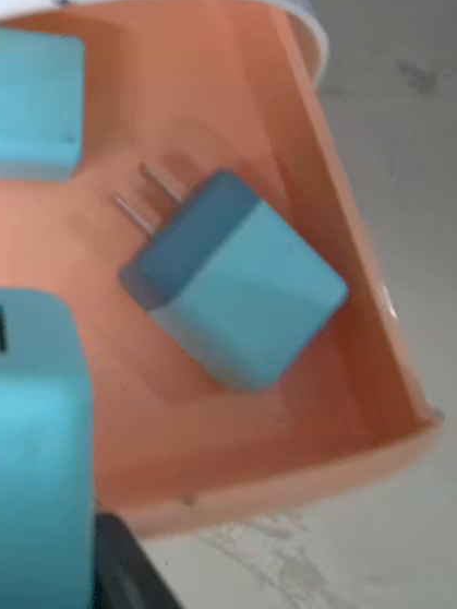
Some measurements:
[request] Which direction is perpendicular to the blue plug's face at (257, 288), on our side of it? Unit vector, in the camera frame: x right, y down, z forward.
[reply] (0.37, -0.08, -0.93)
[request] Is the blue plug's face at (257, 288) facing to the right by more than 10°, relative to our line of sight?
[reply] yes
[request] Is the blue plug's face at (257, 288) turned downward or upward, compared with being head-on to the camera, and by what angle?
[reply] 6° up
